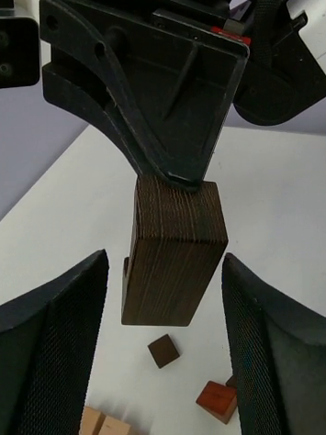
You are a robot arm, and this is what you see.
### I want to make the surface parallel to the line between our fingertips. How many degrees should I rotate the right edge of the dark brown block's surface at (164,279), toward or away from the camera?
turn it 4 deg toward the camera

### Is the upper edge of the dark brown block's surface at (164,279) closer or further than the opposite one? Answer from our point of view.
closer

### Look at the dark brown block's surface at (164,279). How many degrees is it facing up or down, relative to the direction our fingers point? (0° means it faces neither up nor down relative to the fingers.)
5 deg up

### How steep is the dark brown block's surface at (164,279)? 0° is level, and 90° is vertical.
88 deg

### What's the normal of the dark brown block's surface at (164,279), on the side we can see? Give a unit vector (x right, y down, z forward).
[0.03, 0.71, -0.70]

